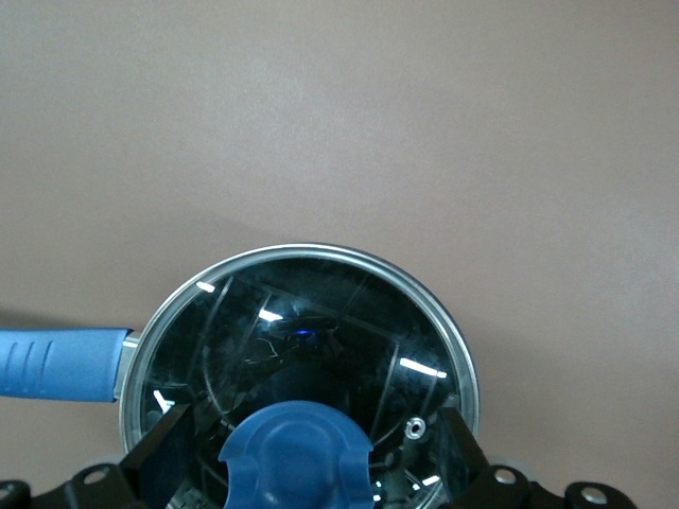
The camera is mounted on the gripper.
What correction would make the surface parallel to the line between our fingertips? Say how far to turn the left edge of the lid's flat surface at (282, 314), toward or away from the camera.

0 deg

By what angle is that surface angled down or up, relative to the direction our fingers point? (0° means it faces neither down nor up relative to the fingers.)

up by 4 deg

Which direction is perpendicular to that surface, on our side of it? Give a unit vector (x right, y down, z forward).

x=-0.01, y=0.01, z=-1.00

